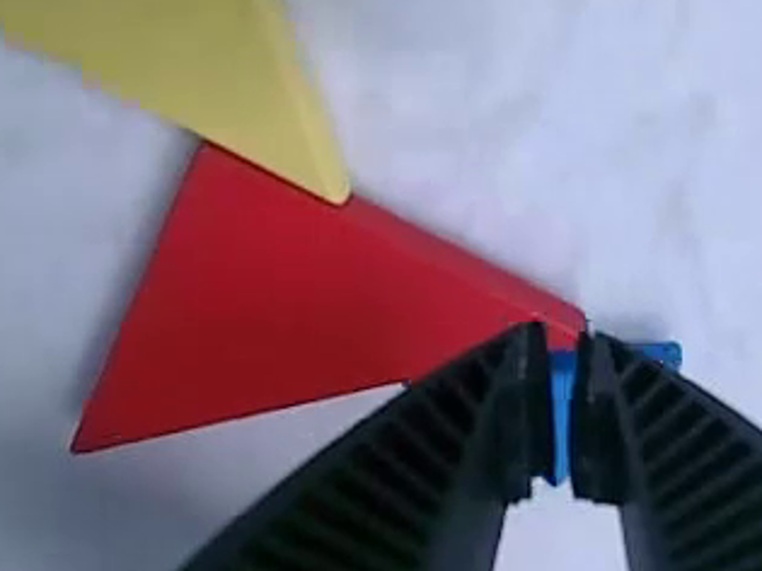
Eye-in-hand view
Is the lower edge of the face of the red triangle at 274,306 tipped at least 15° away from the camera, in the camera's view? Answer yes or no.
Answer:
Yes
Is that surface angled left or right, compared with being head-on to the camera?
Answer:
Left
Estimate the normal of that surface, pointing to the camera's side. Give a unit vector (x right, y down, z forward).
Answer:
(-0.22, 0.46, -0.86)
